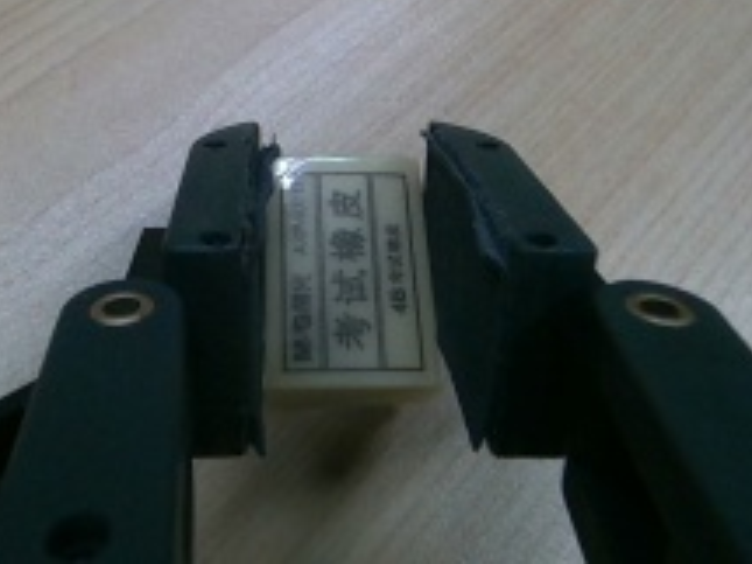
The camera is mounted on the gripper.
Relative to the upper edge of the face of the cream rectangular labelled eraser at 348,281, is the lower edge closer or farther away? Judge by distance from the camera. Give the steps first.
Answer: Normal (right, down, forward): [0.17, -0.39, -0.90]
Result: closer
